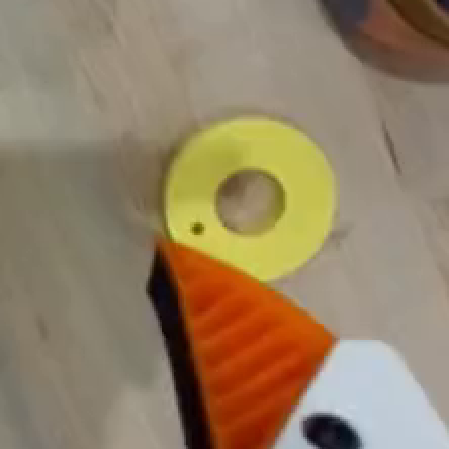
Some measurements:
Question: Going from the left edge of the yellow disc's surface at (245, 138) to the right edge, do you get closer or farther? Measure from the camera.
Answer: Farther.

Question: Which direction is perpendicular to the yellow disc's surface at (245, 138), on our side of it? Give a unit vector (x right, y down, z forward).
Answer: (0.29, 0.09, -0.95)

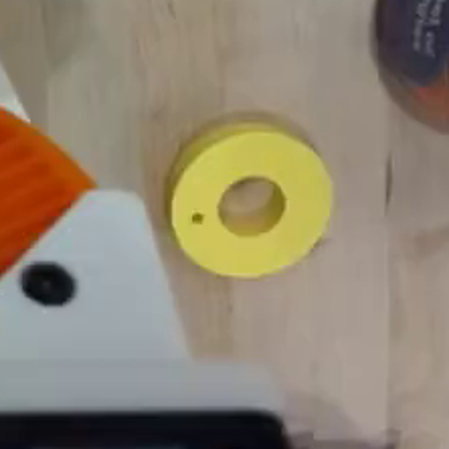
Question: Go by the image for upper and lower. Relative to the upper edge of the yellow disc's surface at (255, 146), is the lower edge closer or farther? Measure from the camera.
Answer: Farther.

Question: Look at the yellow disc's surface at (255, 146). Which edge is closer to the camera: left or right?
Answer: Left.

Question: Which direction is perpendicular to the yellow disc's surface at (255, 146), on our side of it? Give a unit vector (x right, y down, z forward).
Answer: (0.34, 0.43, -0.84)

